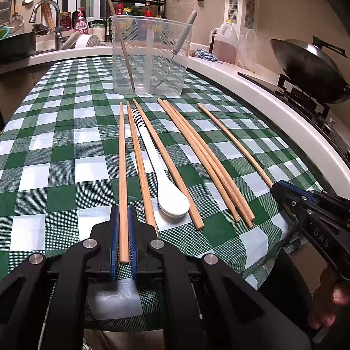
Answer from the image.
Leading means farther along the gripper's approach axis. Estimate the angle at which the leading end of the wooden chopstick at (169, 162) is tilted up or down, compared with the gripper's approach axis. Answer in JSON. {"direction": "up", "degrees": 28}
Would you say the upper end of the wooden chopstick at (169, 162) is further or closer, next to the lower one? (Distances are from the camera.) further
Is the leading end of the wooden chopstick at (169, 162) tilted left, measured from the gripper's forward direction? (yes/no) yes
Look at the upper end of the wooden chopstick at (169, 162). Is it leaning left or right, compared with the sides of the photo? left
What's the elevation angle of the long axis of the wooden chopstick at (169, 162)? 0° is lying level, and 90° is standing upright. 1°
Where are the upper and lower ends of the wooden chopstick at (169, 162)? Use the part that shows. (132, 98) and (202, 229)
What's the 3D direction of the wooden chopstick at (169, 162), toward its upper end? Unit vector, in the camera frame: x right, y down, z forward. [-0.37, -0.71, 0.60]
